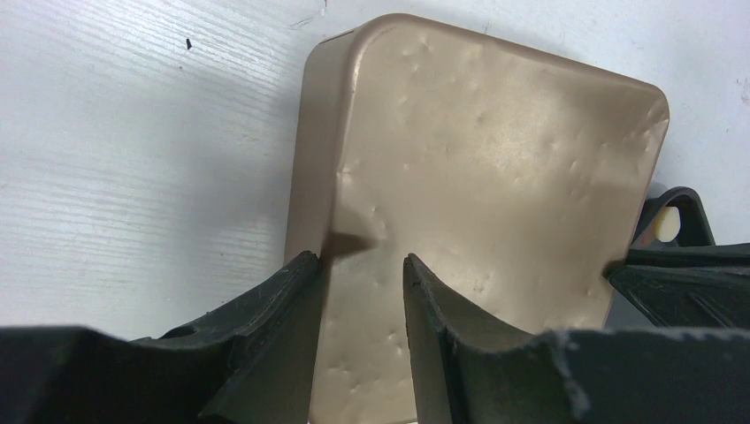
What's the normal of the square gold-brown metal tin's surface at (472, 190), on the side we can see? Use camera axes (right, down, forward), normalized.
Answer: (0.38, 0.24, -0.89)
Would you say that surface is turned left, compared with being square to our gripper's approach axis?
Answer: No
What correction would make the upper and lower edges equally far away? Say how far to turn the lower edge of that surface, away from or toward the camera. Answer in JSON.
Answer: {"turn": "toward", "degrees": 14}
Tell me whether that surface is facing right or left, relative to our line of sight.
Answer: Right
